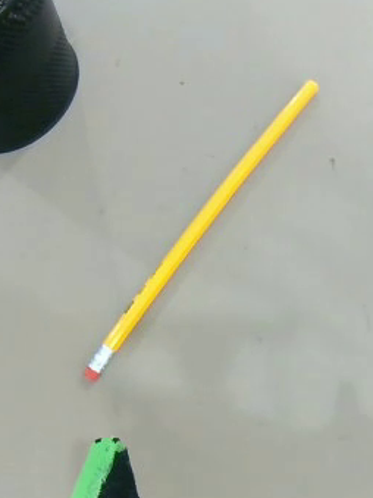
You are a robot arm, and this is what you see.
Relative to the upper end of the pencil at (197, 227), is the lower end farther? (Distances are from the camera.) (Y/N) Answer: N
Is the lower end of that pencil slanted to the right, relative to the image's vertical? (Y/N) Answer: N
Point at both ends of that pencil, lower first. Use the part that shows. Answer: (87, 379) and (315, 81)
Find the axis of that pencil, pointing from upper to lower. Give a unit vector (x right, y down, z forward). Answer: [-0.59, 0.79, -0.18]
